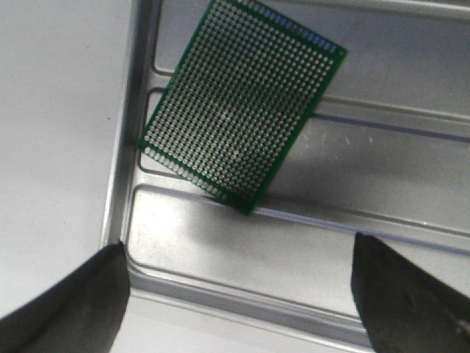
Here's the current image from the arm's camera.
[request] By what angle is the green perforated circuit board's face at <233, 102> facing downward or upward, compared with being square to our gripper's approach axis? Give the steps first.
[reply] Normal (right, down, forward): [-0.18, 0.09, -0.98]
Fingers: [0.00, -0.37, 0.93]
Result: 17° up.
